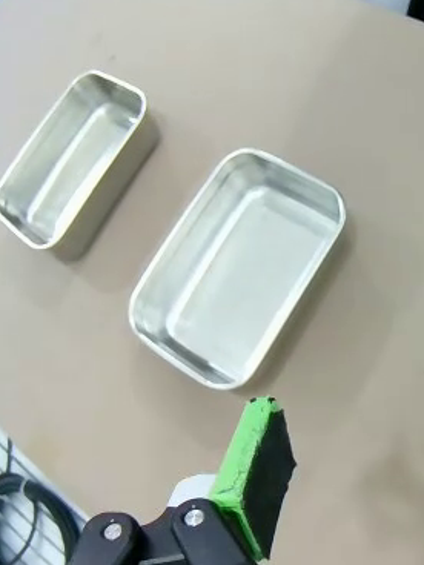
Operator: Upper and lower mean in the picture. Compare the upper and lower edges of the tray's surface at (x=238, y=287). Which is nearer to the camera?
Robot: Lower
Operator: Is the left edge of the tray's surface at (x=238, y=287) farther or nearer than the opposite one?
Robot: Farther
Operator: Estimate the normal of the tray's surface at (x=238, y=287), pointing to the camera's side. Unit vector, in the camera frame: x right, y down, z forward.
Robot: (-0.38, -0.29, -0.88)
